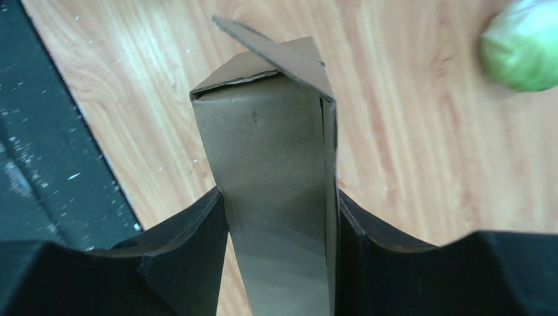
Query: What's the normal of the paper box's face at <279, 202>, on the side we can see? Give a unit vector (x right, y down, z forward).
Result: [-0.12, 0.45, -0.88]
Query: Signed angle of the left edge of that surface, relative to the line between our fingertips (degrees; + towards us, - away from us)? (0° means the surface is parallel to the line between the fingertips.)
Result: -7
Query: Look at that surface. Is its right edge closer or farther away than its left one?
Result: Closer.
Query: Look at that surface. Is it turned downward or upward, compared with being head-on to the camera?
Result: Down.
